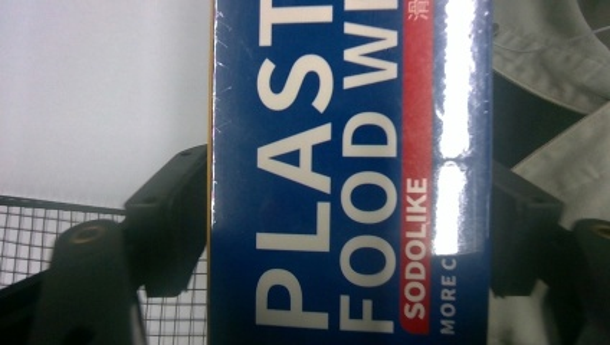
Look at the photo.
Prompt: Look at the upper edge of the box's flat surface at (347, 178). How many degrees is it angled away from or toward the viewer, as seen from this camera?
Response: toward the viewer by 1 degree

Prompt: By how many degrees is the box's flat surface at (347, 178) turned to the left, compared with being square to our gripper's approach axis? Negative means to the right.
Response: 6

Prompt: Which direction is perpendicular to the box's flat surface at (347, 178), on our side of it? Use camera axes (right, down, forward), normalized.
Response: x=-0.11, y=0.00, z=-0.99

